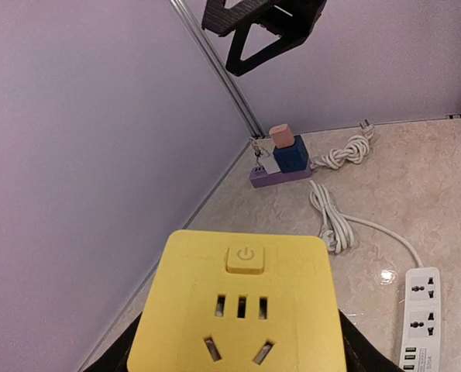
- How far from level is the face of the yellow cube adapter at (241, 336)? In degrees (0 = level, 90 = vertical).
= 30 degrees.
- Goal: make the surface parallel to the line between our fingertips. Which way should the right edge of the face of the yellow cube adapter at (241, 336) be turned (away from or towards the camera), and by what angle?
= Turn it 1 degree towards the camera.
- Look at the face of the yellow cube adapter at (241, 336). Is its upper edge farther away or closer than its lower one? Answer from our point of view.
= Farther away.
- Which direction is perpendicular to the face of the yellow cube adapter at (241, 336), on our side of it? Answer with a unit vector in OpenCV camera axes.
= [-0.02, -0.74, -0.67]
